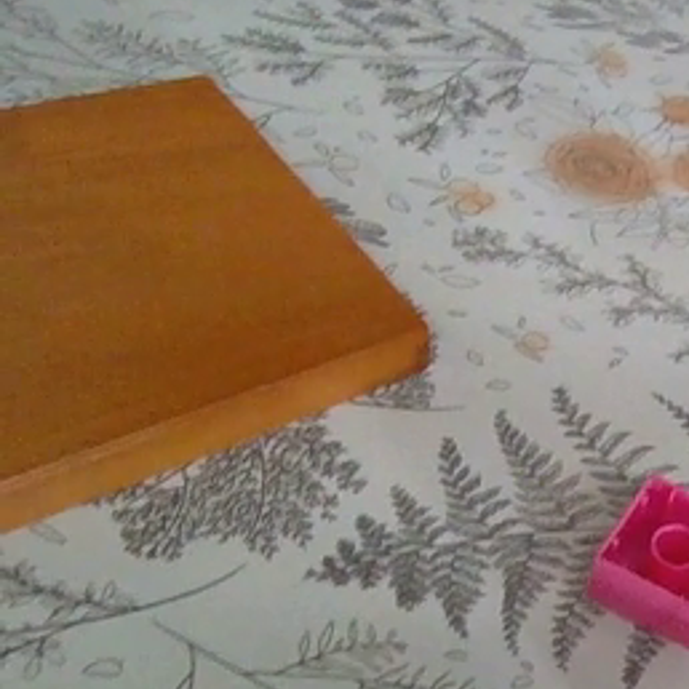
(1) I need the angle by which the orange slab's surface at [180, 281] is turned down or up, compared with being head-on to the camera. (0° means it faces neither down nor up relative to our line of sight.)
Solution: 45° up
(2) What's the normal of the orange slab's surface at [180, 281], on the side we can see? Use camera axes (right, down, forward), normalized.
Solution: [-0.02, -0.67, -0.74]
